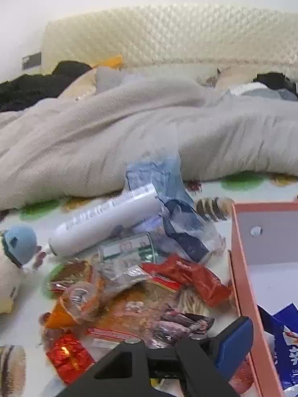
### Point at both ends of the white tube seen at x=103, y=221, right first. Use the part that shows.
x=159, y=195 and x=51, y=250

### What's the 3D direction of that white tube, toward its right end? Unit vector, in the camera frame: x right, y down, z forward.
(0.92, -0.37, 0.10)

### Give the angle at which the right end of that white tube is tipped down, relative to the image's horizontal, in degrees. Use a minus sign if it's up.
-27

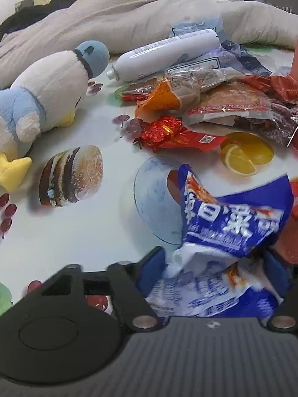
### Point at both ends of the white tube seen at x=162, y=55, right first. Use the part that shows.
x=218, y=37 and x=108, y=79

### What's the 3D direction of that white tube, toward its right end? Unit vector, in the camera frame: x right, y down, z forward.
(0.85, -0.52, 0.04)

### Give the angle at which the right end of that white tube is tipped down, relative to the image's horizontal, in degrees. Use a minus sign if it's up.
-21

